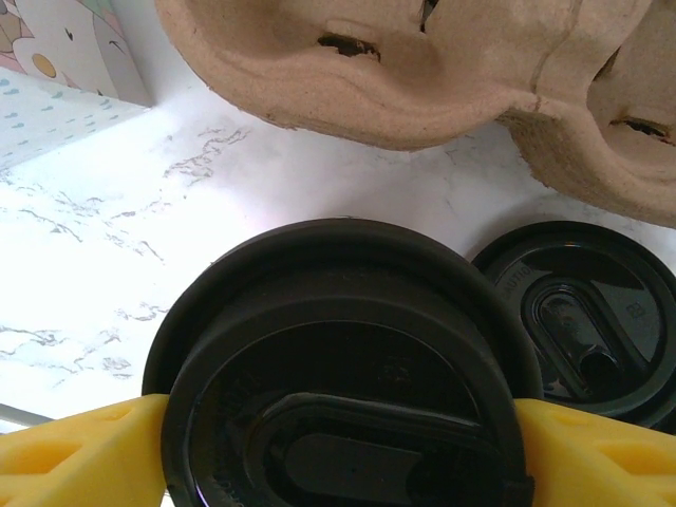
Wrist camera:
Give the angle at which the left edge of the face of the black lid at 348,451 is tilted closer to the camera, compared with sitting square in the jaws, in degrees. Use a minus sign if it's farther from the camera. -3
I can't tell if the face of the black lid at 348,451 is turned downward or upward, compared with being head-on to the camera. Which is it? Down.
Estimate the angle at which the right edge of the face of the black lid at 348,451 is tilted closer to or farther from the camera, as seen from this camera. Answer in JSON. {"direction": "closer", "degrees": 2}
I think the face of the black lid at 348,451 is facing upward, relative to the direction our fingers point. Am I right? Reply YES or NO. YES
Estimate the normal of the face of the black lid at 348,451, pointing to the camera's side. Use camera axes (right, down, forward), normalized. [-0.05, 0.15, -0.99]
